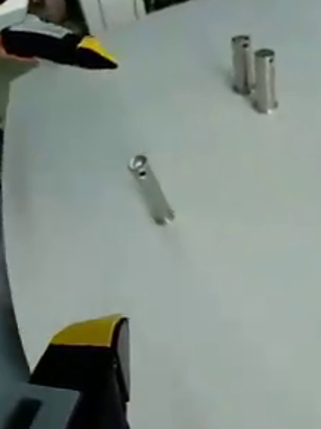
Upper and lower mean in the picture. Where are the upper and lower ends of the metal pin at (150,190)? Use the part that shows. (135,156) and (167,223)
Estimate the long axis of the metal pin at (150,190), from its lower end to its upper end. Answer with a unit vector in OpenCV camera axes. (-0.28, -0.54, -0.80)
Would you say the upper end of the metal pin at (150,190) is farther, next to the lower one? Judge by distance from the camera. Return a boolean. false
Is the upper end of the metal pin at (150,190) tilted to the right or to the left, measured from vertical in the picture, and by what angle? left by 26°
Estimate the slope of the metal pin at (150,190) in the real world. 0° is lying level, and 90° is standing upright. 89°
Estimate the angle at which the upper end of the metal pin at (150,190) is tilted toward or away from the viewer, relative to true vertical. toward by 1°
